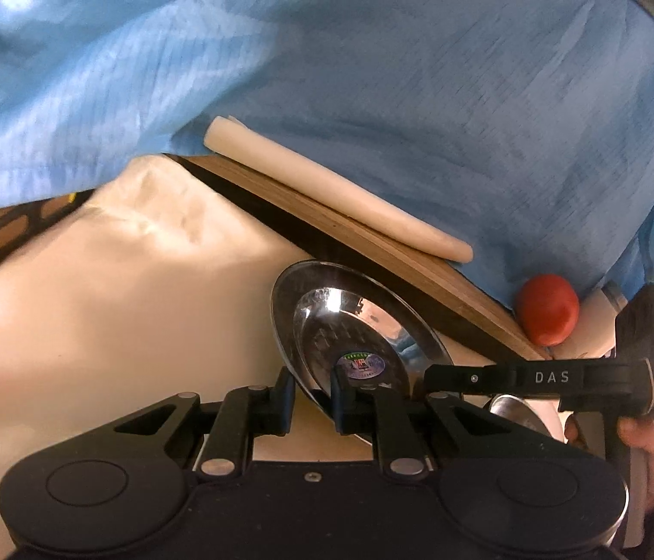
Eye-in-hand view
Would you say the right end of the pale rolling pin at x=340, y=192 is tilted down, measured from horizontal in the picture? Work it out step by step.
Ends: right x=467, y=267; left x=206, y=132
Result: yes

